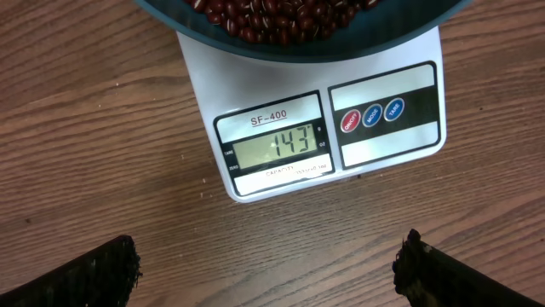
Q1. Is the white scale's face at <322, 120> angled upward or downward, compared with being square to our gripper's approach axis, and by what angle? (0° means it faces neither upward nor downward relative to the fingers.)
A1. upward by 9°

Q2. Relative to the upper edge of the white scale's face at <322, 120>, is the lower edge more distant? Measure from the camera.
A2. yes

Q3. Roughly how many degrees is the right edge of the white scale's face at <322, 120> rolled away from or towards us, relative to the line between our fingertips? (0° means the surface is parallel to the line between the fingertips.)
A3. away from us by 3°

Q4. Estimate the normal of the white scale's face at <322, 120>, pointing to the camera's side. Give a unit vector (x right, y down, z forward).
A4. x=0.05, y=0.29, z=-0.96

